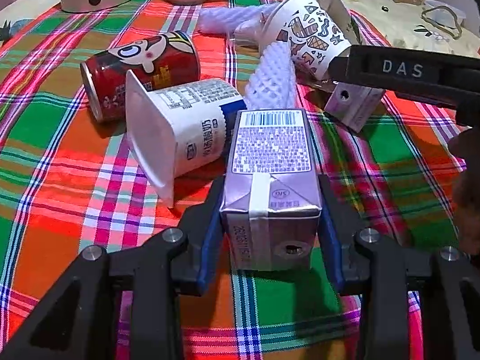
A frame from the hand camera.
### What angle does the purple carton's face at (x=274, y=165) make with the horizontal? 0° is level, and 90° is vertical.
8°

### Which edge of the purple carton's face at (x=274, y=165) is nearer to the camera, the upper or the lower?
lower

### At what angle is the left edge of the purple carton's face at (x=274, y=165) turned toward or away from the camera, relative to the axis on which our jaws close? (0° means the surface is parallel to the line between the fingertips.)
toward by 2°

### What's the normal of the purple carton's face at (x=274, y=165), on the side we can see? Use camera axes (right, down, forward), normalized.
(-0.02, -0.61, -0.79)

